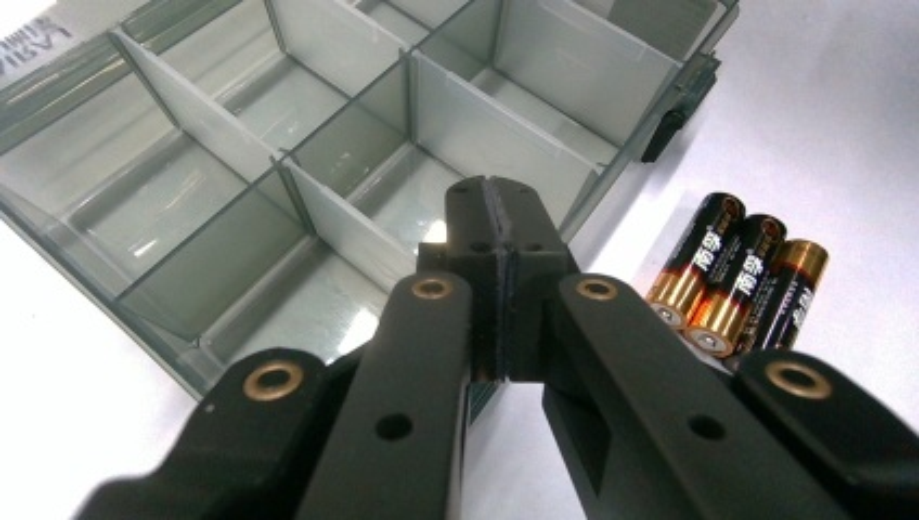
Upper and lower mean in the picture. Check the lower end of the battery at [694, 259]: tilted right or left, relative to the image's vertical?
Left
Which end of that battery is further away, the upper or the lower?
Upper
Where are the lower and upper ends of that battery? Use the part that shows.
[659, 320] and [730, 195]
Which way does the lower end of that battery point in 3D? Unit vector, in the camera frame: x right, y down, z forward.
(-0.59, 0.74, -0.33)
